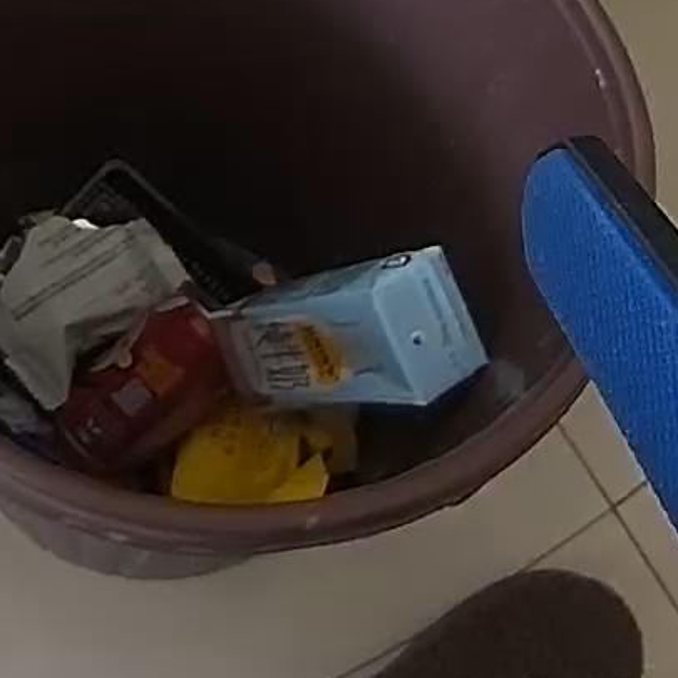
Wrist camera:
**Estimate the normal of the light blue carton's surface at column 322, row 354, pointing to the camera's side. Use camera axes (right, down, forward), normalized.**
[-0.74, 0.42, -0.53]

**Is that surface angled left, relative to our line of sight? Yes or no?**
Yes

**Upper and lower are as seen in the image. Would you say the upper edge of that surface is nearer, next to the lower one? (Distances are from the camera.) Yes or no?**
Yes

